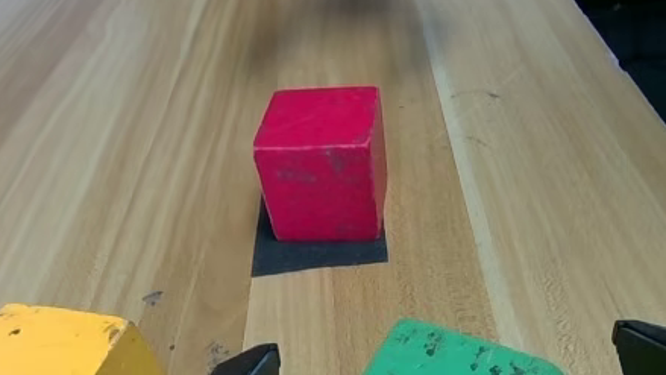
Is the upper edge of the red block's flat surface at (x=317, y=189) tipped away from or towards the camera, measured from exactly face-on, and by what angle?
Towards by 36°
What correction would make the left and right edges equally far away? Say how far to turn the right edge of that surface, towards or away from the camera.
Turn it away from the camera by 10°
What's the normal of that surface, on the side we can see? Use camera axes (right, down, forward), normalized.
x=-0.12, y=0.58, z=-0.81
